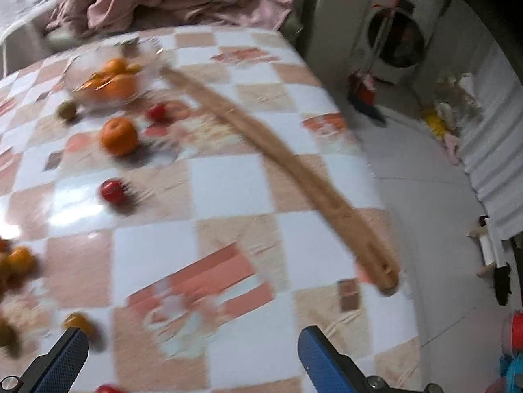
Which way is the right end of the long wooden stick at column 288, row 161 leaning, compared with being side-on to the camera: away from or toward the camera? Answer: Toward
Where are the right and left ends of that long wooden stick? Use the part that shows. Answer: column 397, row 290 and column 150, row 62
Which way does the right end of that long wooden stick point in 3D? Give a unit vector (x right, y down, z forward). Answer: (0.66, 0.69, -0.30)
